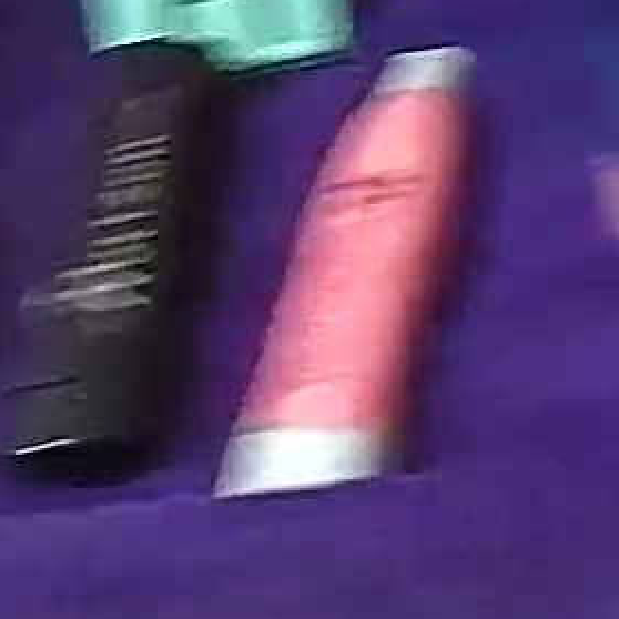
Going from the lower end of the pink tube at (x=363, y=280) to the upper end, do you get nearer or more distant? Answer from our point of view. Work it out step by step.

Ends: upper (x=437, y=44); lower (x=297, y=519)
Axis, lower to upper (right, down, forward): x=0.25, y=-0.79, z=0.56
Result: more distant

